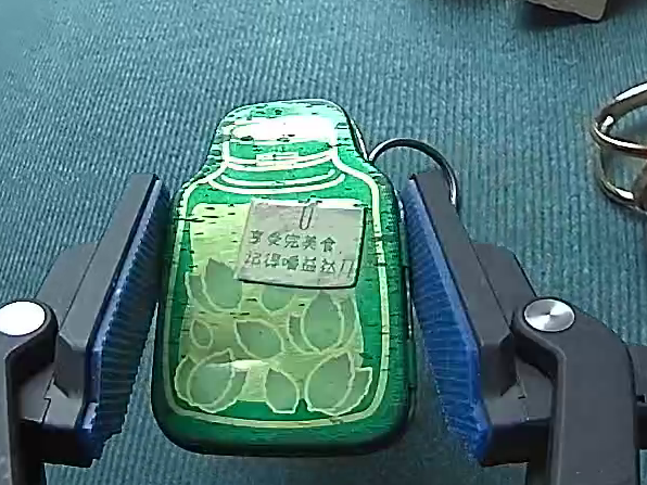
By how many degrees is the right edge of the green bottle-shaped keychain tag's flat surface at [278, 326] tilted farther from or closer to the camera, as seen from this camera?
4° closer to the camera
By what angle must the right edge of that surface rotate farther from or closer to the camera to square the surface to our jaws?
Turn it 4° farther from the camera
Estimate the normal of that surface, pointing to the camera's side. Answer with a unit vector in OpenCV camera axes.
(-0.02, -0.24, -0.97)
